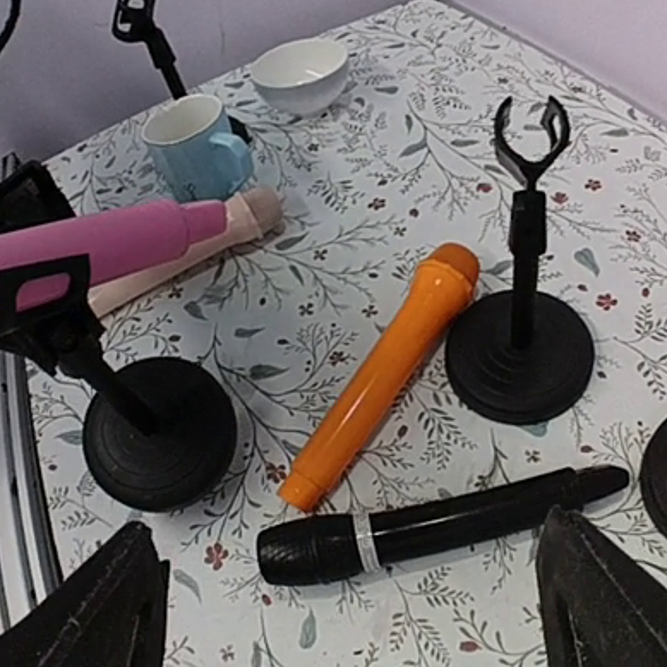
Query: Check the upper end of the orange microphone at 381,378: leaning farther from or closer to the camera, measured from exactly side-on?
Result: farther
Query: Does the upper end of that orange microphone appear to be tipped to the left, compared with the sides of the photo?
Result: no
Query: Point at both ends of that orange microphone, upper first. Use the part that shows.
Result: 467,249 and 291,504
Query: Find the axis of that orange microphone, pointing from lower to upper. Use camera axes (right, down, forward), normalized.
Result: [0.57, -0.76, 0.32]
